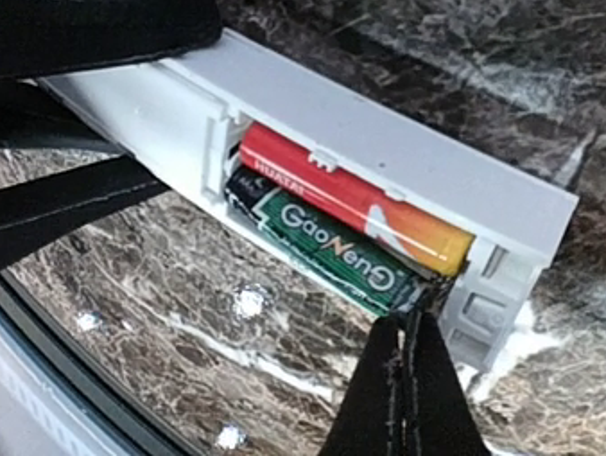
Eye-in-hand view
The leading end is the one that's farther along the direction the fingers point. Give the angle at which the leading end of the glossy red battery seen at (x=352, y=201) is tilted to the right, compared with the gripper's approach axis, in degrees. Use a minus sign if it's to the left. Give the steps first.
Ends: left (x=243, y=137); right (x=464, y=261)
Axis, right to left (right, down, forward): [-0.81, -0.50, 0.31]
Fingers: [0.13, -0.70, 0.71]
Result: -62

